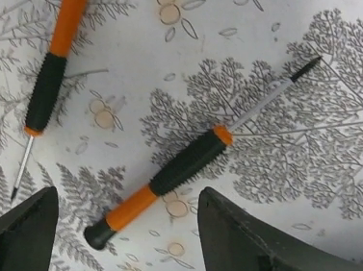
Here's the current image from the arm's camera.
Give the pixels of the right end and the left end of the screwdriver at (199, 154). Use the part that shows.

(320, 56) and (88, 243)

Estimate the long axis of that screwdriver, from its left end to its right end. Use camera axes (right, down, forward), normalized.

x=0.75, y=-0.63, z=-0.18

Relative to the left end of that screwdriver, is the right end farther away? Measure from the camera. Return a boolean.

False

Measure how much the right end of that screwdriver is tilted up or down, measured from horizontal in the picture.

Up by 39 degrees.

